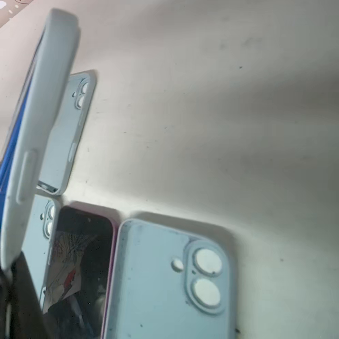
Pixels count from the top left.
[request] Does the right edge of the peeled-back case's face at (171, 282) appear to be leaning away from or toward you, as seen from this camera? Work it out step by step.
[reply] Normal (right, down, forward): [-0.37, -0.23, -0.90]
Result: toward me
